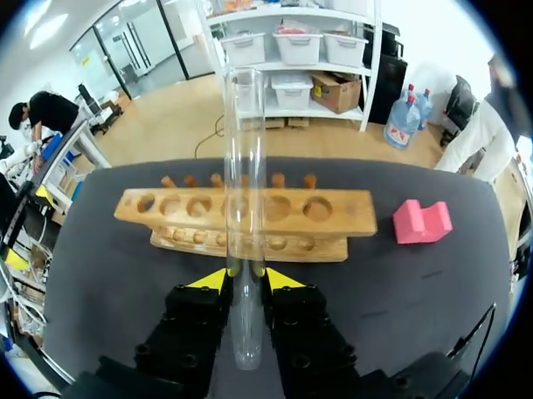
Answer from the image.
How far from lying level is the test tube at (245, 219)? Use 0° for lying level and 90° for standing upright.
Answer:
29 degrees
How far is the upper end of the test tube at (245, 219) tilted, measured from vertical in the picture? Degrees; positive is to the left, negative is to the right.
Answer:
1
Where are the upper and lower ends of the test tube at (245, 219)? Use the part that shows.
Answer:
(245, 68) and (248, 369)
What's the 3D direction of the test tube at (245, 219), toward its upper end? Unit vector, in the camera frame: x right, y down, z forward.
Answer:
x=-0.01, y=-1.00, z=0.06
